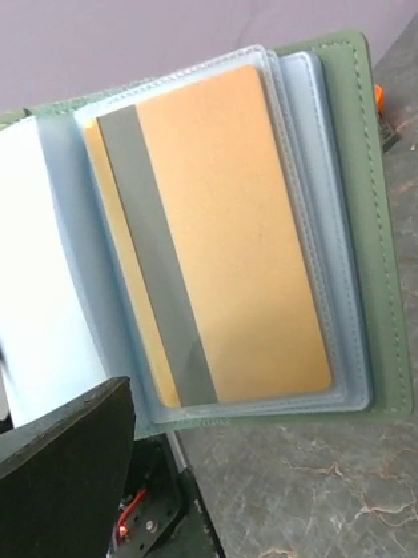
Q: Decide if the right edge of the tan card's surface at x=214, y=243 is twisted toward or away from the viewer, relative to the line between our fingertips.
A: Toward
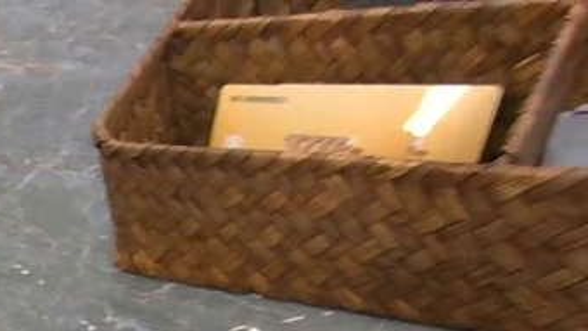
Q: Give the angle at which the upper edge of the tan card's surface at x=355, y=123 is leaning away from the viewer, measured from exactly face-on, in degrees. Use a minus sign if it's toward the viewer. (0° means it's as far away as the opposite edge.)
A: 2
